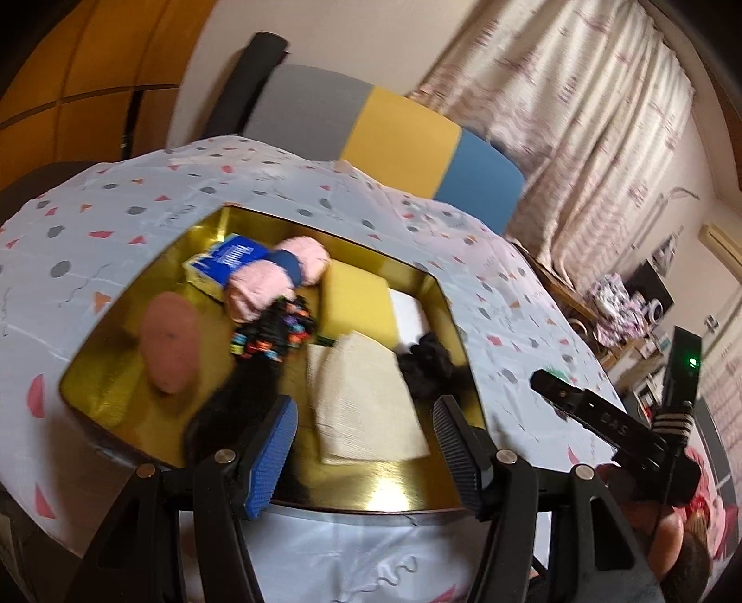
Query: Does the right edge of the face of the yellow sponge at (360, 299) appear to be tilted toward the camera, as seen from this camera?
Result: No.
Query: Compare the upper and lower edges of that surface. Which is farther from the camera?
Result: Upper.
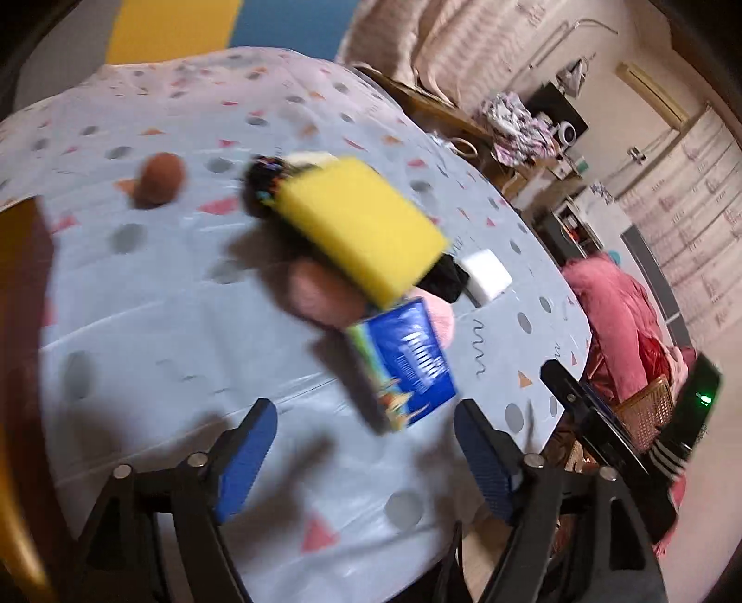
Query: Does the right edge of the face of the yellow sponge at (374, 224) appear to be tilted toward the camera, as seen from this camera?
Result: No.
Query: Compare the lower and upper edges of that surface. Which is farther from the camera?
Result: Upper.
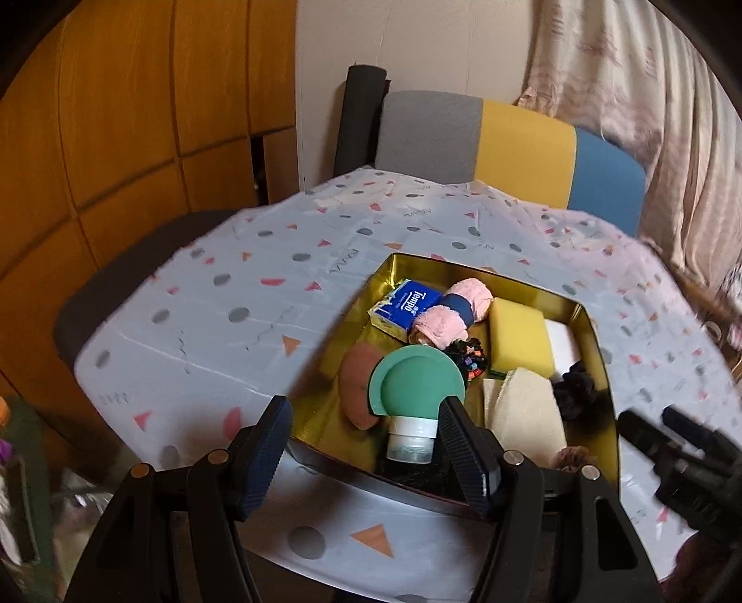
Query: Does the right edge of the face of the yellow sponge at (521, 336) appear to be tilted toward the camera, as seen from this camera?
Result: No.
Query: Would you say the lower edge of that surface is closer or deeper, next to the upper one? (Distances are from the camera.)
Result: Closer.
